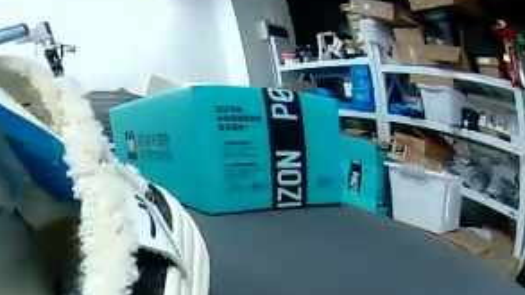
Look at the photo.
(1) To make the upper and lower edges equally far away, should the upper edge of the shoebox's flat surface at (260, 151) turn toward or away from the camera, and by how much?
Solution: turn it 4° away from the camera
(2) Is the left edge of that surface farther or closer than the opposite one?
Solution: closer
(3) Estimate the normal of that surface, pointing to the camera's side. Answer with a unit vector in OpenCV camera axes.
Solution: (0.60, 0.04, -0.80)
